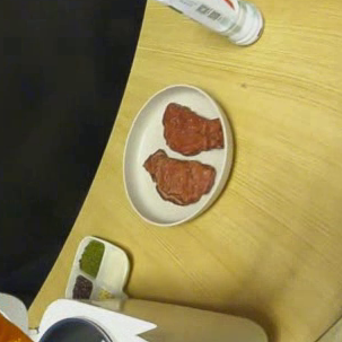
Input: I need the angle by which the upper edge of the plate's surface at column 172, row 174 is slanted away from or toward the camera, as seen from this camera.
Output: Away by 7°
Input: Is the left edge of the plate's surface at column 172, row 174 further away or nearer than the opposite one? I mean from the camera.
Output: Further away
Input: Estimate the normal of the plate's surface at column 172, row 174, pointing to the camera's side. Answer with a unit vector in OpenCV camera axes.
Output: (-0.69, -0.10, -0.72)
